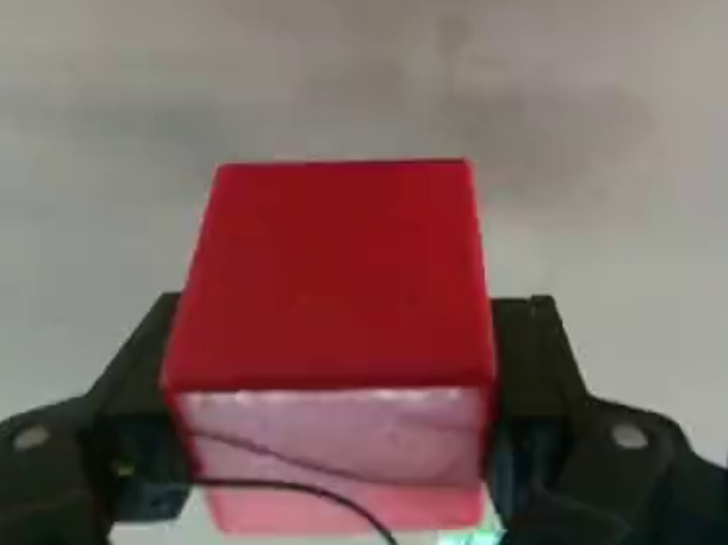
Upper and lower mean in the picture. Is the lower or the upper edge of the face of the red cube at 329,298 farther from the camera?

upper

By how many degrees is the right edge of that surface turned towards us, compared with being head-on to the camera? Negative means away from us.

6

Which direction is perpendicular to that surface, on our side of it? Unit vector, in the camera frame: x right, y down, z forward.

[-0.05, -0.68, -0.73]

